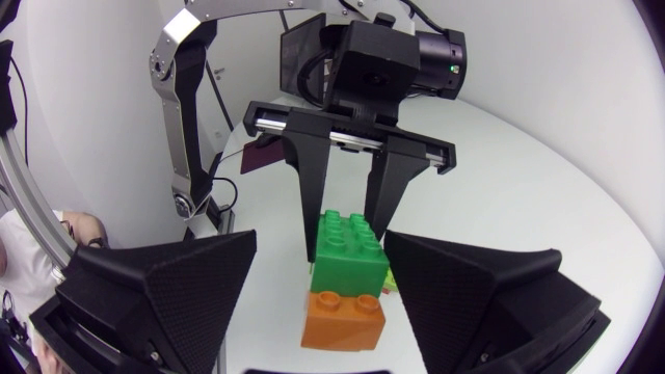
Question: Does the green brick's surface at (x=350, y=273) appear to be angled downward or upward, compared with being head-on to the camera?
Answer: downward

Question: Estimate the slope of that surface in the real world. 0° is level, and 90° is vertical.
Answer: 59°

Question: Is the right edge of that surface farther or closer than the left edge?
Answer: farther

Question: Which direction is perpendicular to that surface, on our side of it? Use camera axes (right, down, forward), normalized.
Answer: [0.07, 0.07, -0.99]

